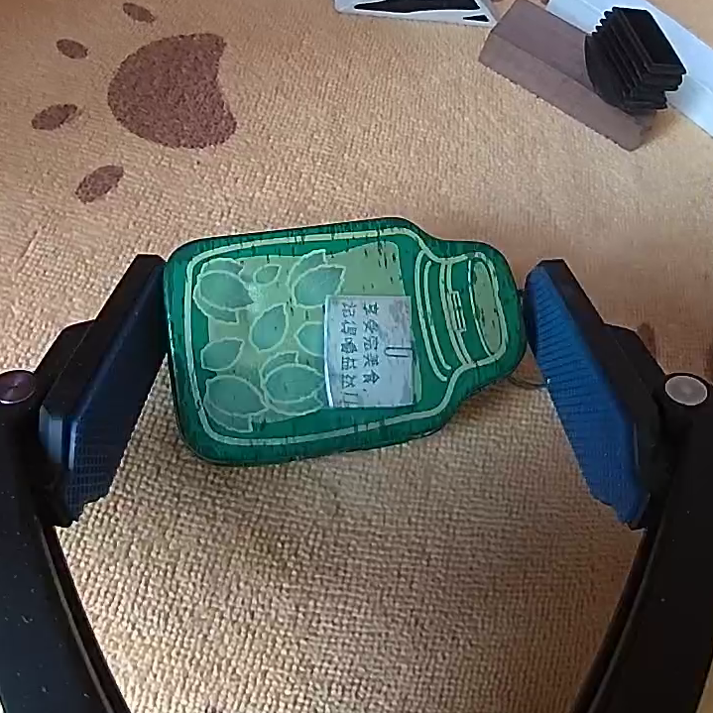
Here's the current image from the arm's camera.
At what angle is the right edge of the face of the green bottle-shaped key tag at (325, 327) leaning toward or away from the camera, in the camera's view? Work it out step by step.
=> Normal (right, down, forward): [0.12, -0.11, -0.99]
Result: 4 degrees away
